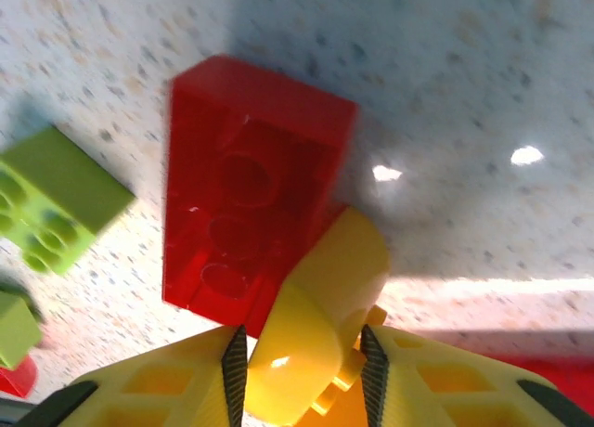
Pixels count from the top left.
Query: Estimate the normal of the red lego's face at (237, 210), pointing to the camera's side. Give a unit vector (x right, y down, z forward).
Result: [-0.23, 0.58, -0.78]
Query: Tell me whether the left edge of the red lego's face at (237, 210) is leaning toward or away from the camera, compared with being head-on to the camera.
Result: Away.
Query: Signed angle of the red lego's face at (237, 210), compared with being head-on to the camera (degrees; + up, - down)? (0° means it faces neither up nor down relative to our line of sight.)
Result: -38
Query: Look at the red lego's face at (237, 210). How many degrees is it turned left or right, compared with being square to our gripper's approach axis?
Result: 13° left.
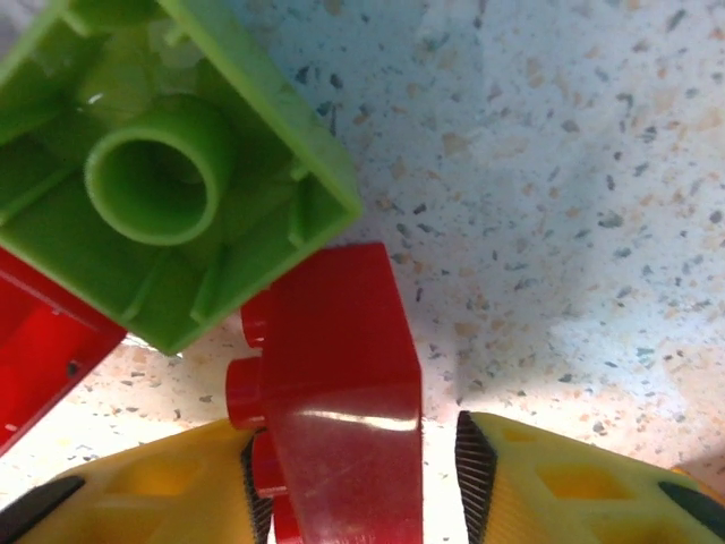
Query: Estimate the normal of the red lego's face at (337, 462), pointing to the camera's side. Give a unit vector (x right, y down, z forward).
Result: [0.07, 0.53, -0.85]
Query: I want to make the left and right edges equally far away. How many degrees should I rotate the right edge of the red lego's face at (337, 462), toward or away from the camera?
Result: Turn it 3° toward the camera.
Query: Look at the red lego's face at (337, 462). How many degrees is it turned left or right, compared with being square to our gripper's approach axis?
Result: 5° right.
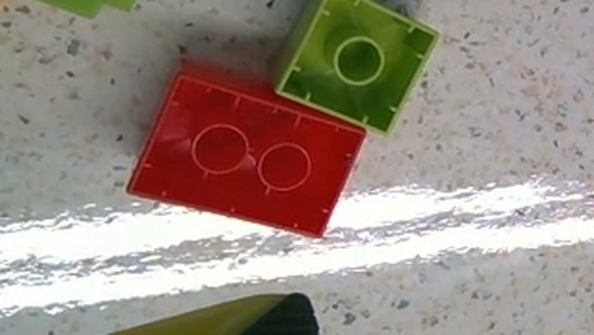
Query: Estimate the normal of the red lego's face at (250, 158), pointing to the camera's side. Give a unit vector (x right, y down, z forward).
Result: [0.07, 0.27, -0.96]
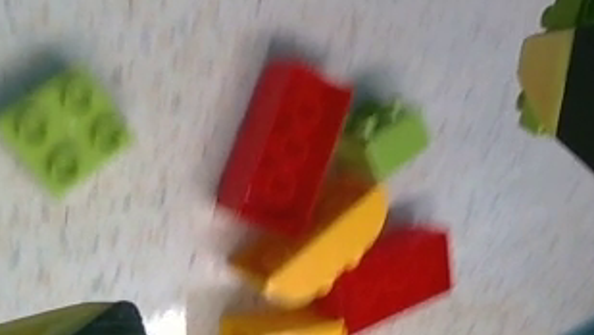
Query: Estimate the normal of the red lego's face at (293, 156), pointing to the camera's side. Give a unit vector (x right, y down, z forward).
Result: [0.43, 0.11, -0.89]
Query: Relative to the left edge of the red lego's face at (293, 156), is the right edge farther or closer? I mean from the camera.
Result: Farther.
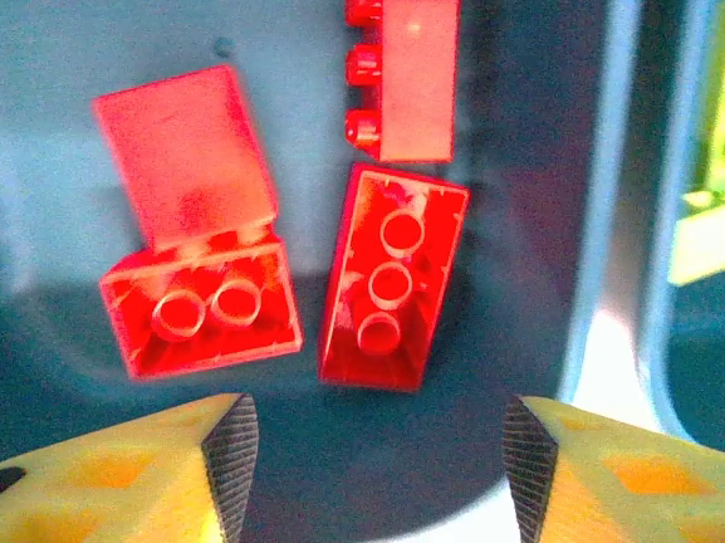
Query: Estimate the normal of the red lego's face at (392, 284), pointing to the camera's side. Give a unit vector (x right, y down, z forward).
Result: [0.04, 0.31, -0.95]
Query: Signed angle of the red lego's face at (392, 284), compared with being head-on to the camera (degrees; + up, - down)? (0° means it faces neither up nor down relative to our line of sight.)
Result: -20
